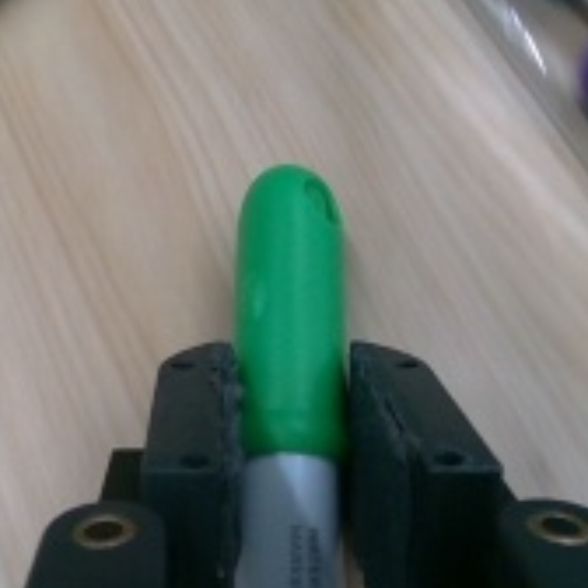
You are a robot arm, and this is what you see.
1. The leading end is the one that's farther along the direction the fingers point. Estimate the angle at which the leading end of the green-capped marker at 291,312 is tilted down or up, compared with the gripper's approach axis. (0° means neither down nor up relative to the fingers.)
49 deg up
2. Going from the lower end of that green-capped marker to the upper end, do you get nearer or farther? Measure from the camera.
farther
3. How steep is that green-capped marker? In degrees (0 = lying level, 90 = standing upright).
0 deg
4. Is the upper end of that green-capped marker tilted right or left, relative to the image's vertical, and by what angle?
0 deg
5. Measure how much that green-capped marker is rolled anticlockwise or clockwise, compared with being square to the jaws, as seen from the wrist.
3 deg clockwise
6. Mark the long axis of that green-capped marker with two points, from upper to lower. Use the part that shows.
292,166 and 290,456
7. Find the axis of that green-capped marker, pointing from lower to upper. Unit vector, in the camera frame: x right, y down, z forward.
[0.00, -0.89, 0.46]
